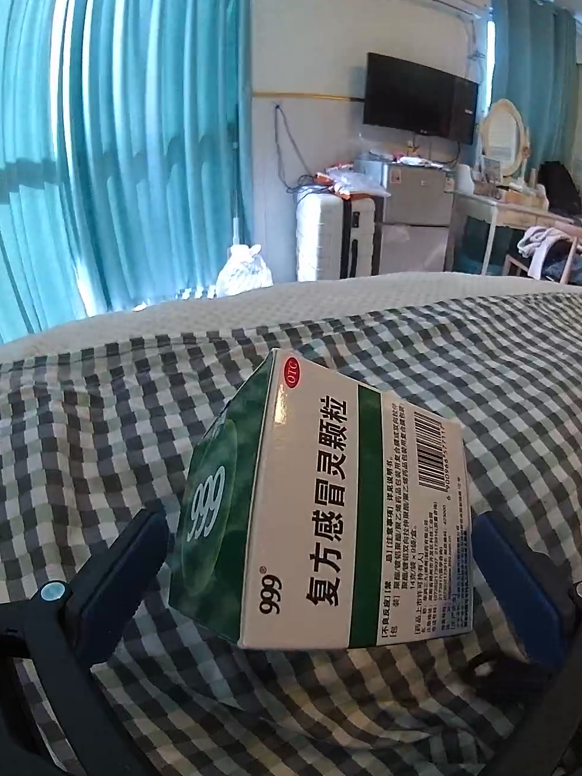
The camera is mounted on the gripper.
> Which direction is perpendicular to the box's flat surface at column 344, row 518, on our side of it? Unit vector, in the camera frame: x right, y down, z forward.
(0.46, -0.44, -0.77)
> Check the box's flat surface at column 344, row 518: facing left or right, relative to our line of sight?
right
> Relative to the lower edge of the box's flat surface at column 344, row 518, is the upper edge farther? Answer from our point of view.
yes
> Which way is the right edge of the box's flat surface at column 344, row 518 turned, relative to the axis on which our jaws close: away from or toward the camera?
away from the camera
